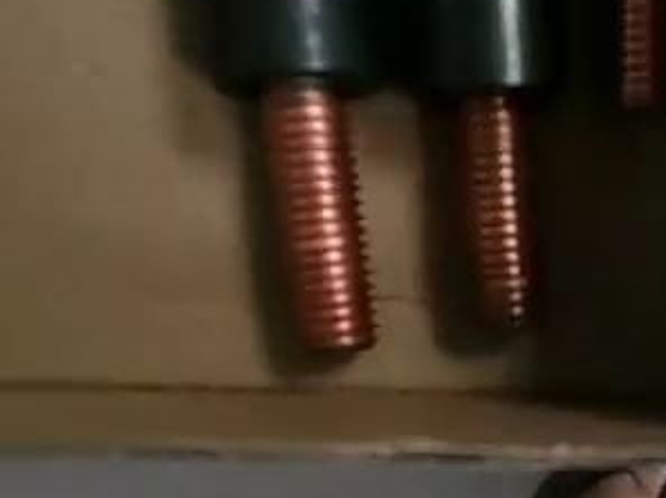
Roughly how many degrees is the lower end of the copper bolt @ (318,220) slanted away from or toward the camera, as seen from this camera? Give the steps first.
Ends: lower (335,351); upper (300,81)
Axis, upper to lower (right, down, forward): x=0.09, y=0.99, z=-0.08
Result: 6 degrees toward

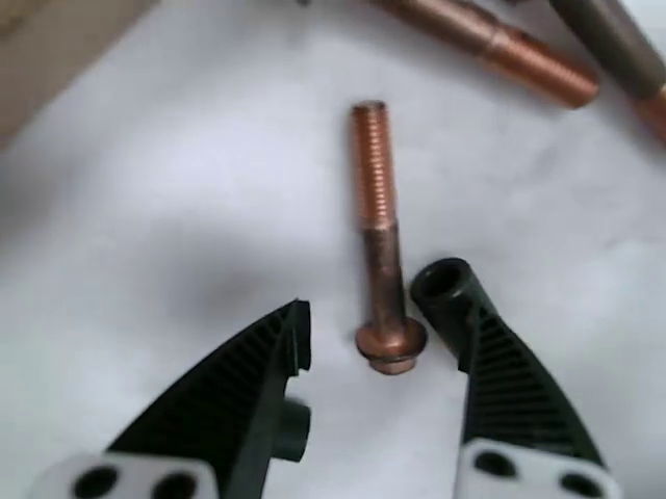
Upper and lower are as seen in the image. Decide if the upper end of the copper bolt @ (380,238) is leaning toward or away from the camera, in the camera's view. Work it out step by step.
Ends: upper (366,101); lower (394,374)
Axis, lower to upper (right, down, forward): x=-0.13, y=-0.91, z=-0.38
Result: toward

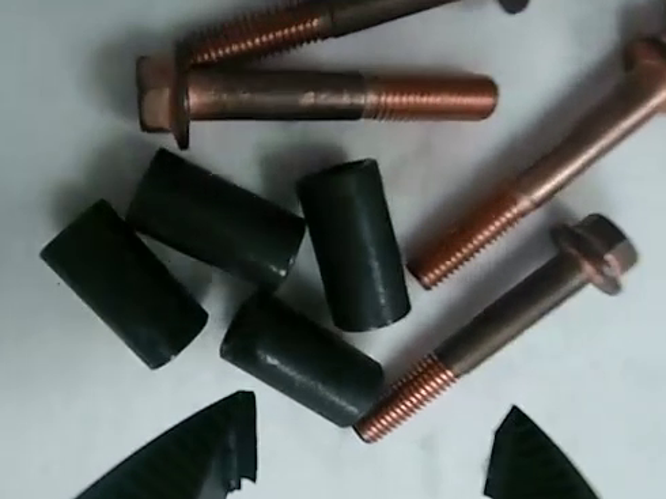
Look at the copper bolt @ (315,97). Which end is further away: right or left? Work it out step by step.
Ends: right (497,98); left (137,96)
Axis, left to right (right, down, forward): x=0.97, y=-0.03, z=0.24
Result: right

